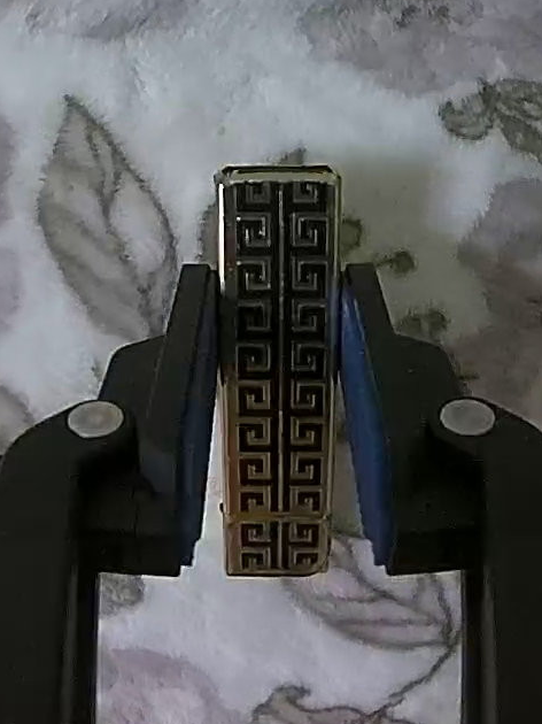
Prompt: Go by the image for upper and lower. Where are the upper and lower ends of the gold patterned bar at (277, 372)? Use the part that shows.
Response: (268, 167) and (287, 576)

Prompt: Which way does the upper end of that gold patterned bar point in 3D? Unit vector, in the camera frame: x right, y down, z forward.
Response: [-0.04, -0.92, -0.40]

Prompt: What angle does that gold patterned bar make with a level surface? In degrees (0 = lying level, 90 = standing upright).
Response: 16 degrees

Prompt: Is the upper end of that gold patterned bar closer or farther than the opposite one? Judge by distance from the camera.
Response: closer

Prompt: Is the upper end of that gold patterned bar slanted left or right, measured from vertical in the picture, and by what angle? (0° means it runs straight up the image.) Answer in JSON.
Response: {"direction": "left", "degrees": 3}

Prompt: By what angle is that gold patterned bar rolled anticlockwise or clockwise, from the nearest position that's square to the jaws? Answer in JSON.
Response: {"direction": "anticlockwise", "degrees": 3}

